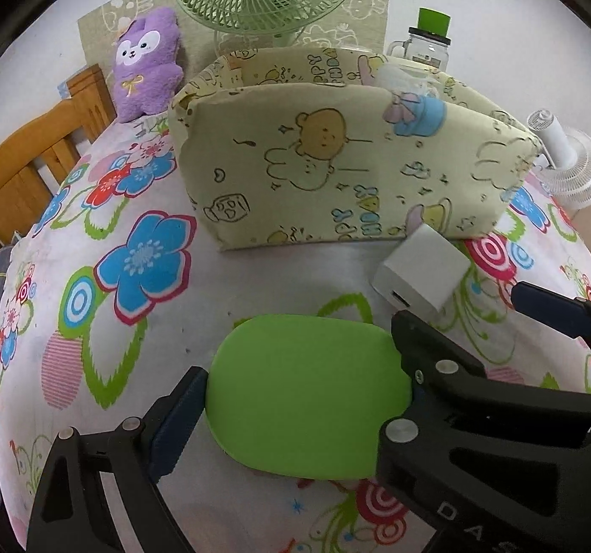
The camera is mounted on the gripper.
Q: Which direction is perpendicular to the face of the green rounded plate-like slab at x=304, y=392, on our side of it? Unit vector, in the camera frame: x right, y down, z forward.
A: x=-0.05, y=-0.52, z=-0.85
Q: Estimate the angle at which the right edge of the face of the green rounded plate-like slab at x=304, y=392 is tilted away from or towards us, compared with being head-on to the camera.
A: towards by 1°
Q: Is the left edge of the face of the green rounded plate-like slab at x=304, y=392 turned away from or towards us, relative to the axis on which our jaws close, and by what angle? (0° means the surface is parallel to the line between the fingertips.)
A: away by 1°
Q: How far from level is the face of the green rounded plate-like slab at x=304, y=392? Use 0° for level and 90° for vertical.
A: 2°
